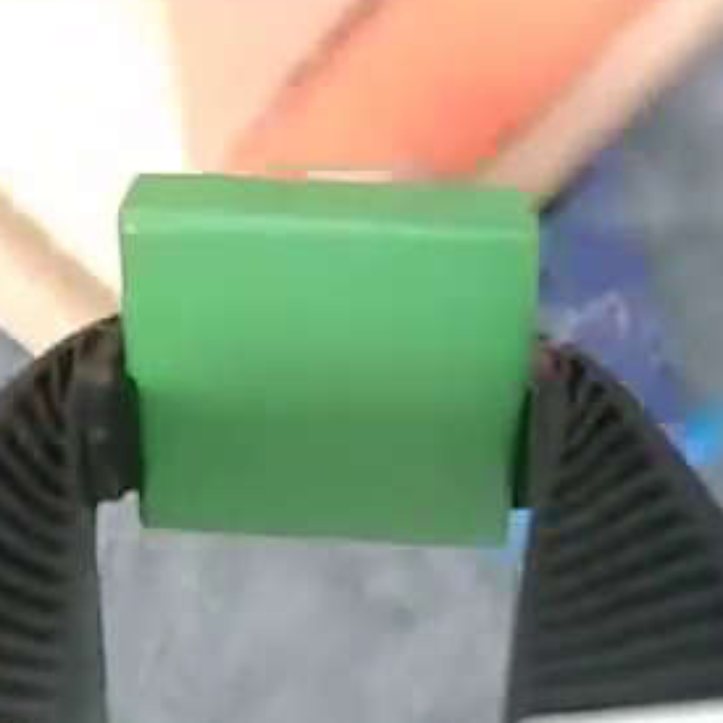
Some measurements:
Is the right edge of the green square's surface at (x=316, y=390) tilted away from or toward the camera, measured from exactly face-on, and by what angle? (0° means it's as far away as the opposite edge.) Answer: toward by 7 degrees
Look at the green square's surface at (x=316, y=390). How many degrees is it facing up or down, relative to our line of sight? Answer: down by 29 degrees
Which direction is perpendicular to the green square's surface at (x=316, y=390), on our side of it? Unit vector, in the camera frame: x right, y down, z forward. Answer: (-0.07, 0.46, -0.89)
